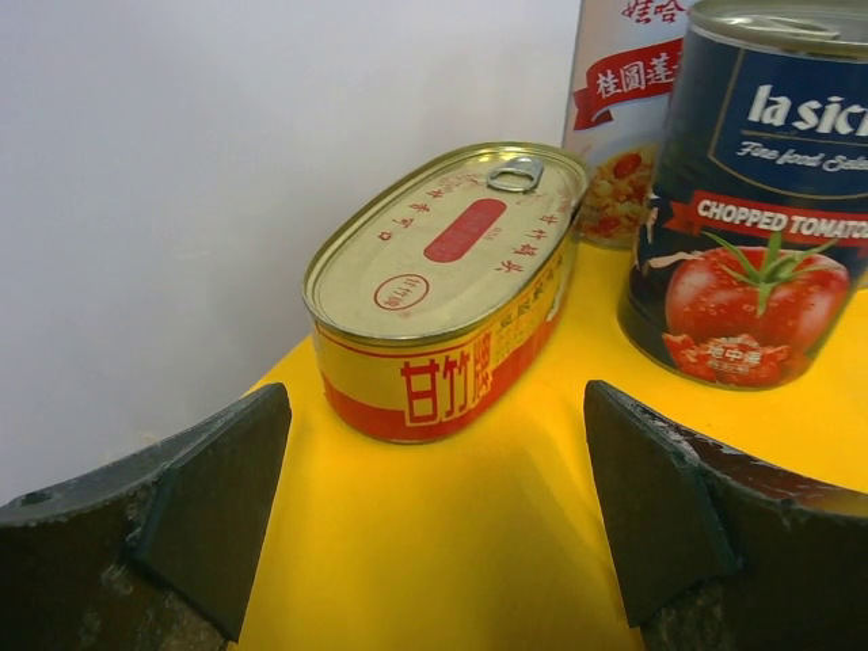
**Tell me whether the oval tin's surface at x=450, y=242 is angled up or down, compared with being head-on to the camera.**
up

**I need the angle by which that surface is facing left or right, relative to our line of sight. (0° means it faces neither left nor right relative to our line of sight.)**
left by 1 degree

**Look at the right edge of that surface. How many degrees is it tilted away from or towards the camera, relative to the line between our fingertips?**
towards by 1 degree

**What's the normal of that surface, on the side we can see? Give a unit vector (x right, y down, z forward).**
[-0.03, -0.78, -0.63]

